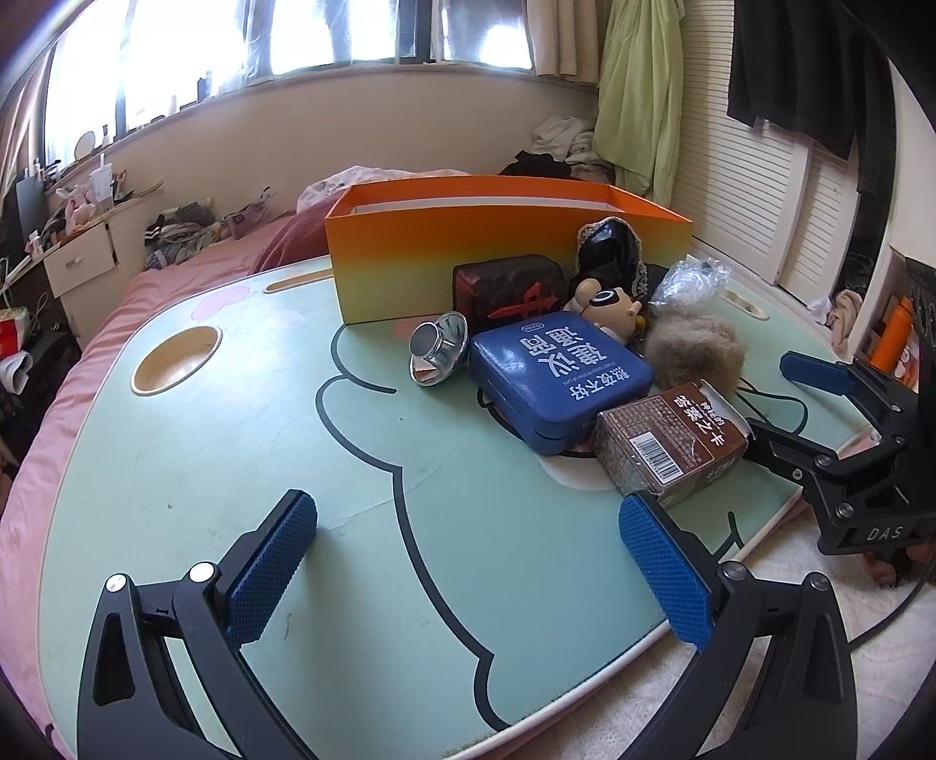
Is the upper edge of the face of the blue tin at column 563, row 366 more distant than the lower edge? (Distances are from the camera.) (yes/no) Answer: Yes.
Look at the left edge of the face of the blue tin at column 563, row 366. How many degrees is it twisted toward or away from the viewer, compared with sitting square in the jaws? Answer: Away by 2°.
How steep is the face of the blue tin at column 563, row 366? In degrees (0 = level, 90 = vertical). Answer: 3°.
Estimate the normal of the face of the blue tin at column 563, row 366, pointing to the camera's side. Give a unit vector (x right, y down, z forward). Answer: x=-0.01, y=-0.74, z=-0.67
